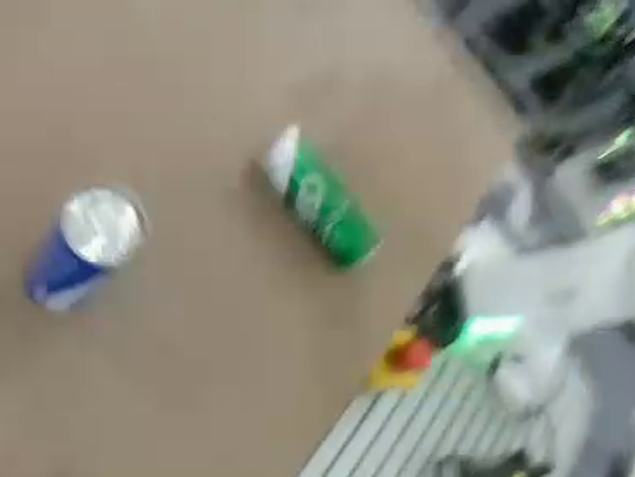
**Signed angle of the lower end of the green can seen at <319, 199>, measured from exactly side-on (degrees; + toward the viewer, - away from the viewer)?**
-6

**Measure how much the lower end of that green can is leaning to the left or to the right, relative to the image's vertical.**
to the right by 38 deg

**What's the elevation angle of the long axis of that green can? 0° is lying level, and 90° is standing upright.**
0 deg

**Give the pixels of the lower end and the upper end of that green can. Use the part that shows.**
<365, 260> and <270, 140>

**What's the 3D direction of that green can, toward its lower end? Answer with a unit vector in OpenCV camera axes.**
[0.60, 0.79, 0.15]

